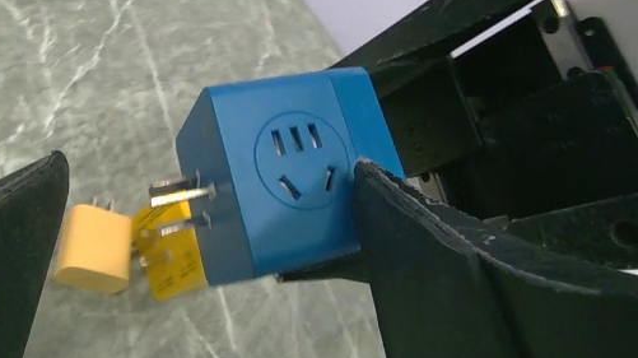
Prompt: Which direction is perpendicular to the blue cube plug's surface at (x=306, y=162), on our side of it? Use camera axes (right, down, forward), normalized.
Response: x=0.42, y=-0.23, z=-0.88

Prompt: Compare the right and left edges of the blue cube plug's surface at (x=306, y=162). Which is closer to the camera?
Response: The left edge.

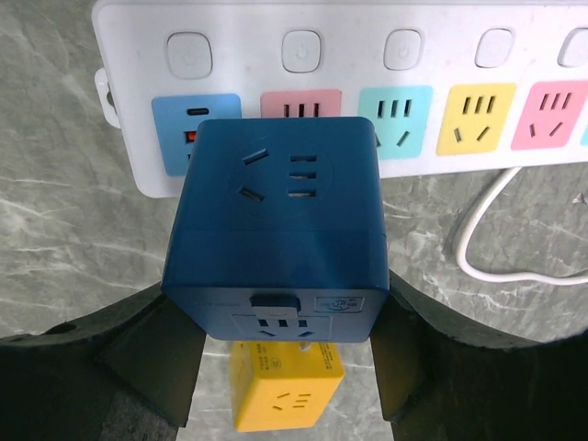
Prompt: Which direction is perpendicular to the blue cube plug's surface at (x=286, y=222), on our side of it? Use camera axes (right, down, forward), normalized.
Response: x=-0.07, y=-0.49, z=-0.87

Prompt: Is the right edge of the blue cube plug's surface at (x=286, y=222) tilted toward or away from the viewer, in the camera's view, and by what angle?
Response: Toward the viewer by 6°.

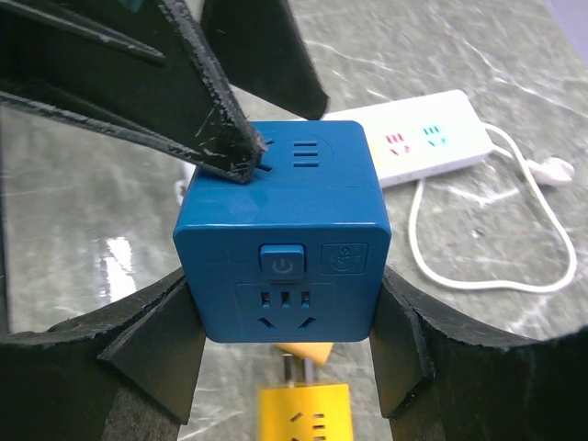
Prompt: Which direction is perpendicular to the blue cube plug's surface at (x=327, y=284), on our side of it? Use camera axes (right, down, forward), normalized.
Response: x=-0.02, y=0.64, z=-0.77

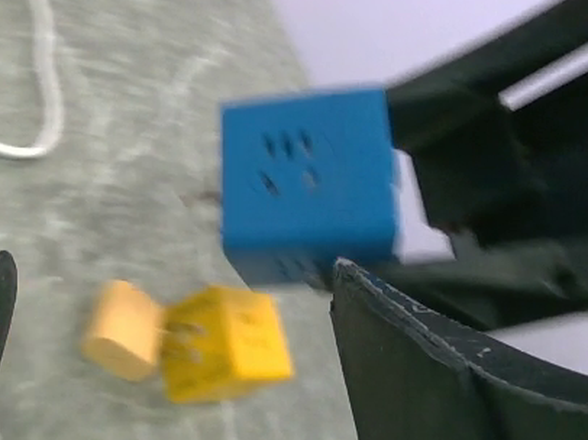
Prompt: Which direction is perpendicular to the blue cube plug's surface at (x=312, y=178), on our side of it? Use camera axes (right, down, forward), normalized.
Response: x=-0.12, y=-0.35, z=-0.93

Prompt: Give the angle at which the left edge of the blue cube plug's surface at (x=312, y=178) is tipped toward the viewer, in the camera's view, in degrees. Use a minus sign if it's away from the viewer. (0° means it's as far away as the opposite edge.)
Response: -6

